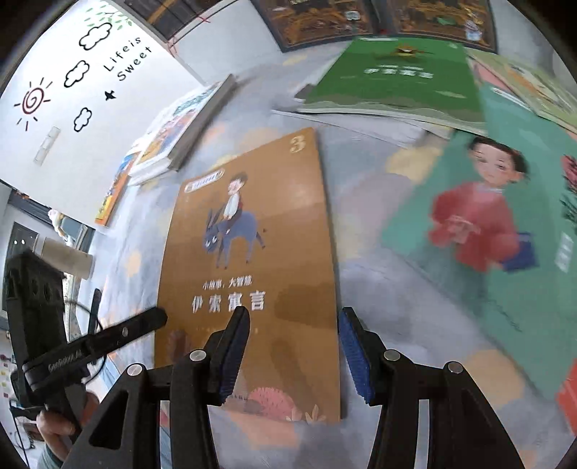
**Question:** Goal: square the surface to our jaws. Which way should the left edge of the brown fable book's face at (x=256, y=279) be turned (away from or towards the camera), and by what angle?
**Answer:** turn it 26 degrees towards the camera

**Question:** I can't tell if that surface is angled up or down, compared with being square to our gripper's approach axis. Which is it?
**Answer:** up

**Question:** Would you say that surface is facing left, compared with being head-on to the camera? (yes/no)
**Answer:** yes

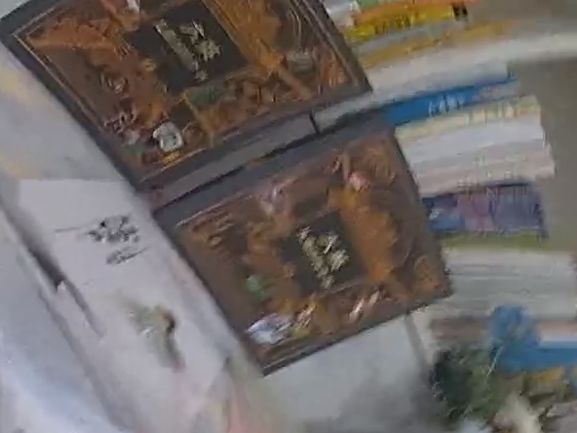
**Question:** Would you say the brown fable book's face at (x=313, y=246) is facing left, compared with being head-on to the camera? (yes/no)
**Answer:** no

